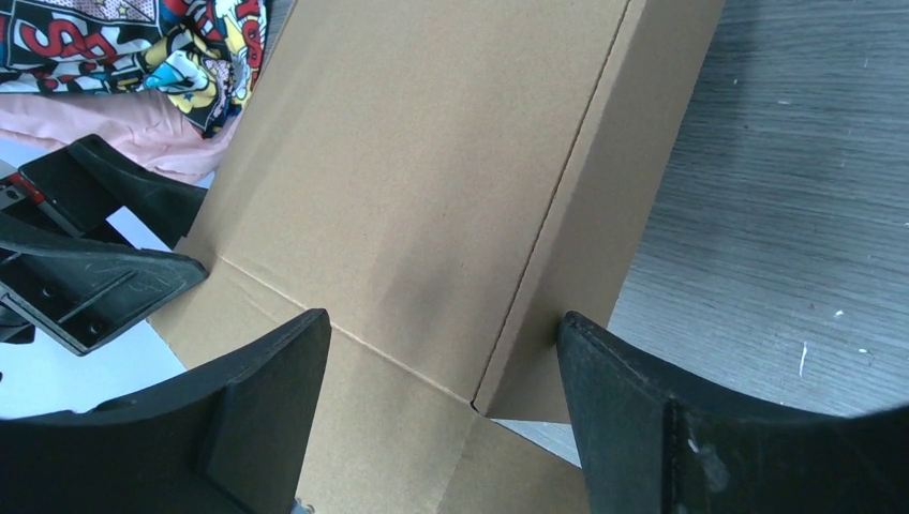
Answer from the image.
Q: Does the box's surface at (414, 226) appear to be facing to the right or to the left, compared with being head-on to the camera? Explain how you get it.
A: Normal (right, down, forward): x=-0.60, y=-0.26, z=-0.76
Result: left
